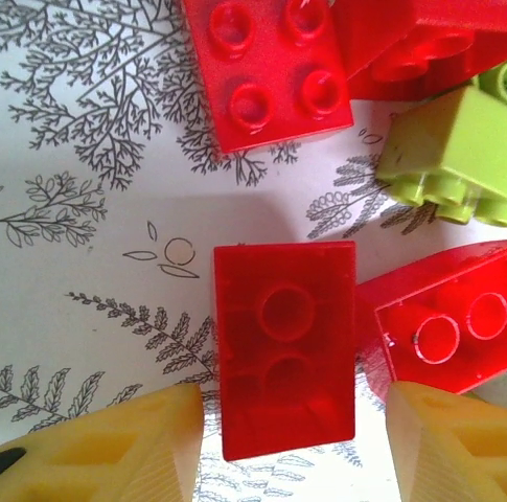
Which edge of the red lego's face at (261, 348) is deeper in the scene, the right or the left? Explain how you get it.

Normal (right, down, forward): x=0.13, y=0.12, z=-0.98
Result: The right edge.

